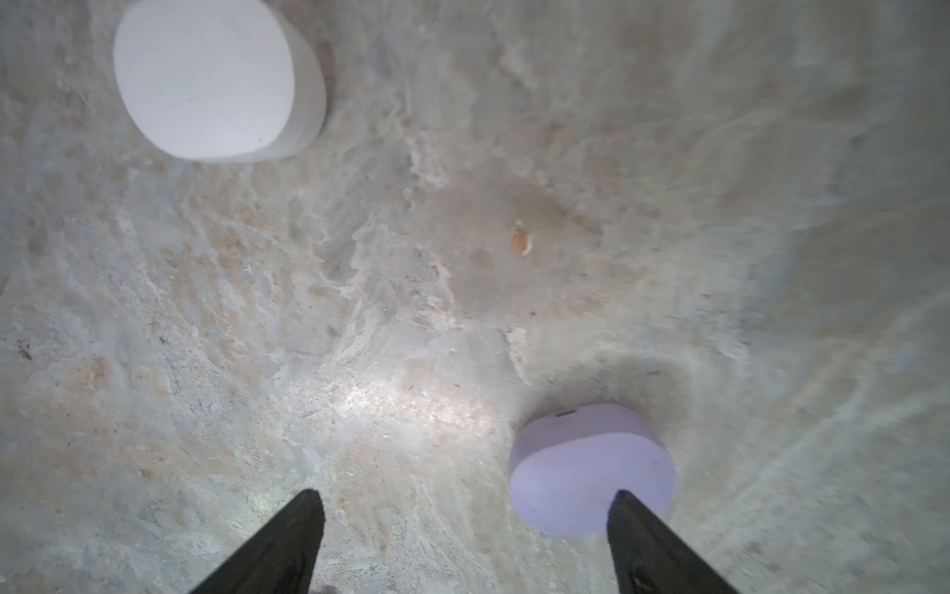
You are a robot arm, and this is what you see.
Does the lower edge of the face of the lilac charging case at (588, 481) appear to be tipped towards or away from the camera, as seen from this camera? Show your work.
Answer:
Normal (right, down, forward): x=-0.09, y=0.25, z=-0.97
Result: away
